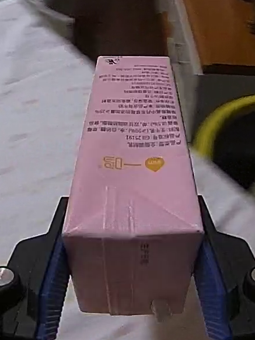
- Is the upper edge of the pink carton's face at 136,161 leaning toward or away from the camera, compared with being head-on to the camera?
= away
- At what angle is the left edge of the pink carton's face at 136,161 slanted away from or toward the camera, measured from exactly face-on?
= toward by 1°
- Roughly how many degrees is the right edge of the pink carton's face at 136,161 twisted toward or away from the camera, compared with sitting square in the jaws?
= toward by 1°
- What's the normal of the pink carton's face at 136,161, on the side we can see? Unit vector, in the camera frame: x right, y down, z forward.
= (0.00, -0.72, -0.70)
